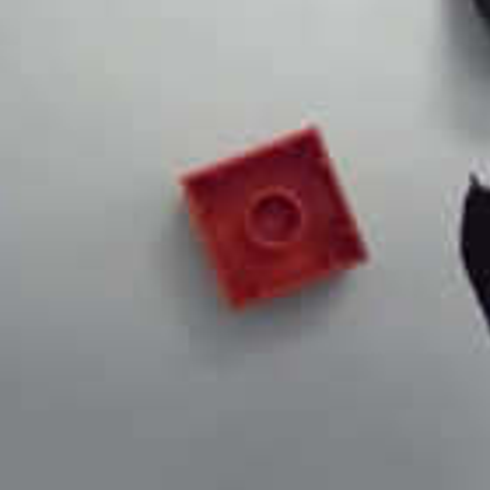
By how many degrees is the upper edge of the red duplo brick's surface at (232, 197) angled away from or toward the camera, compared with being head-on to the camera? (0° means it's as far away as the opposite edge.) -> Away from the camera by 3°
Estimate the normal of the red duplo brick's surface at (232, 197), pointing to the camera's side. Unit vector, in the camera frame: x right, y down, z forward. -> [0.00, 0.01, -1.00]
